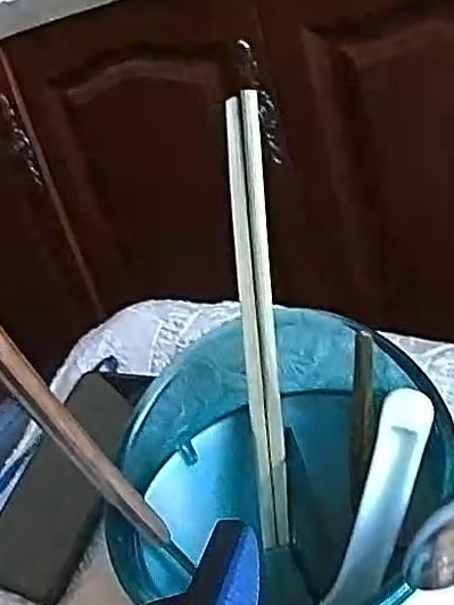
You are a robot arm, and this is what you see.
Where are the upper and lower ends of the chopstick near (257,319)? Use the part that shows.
(242,90) and (279,547)
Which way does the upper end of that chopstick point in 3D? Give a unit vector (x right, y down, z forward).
x=-0.08, y=-0.99, z=-0.07
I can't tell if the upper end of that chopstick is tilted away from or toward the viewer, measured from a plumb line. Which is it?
away from the viewer
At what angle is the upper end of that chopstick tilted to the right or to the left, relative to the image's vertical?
to the left by 5°
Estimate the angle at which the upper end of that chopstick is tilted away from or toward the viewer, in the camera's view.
toward the viewer by 6°
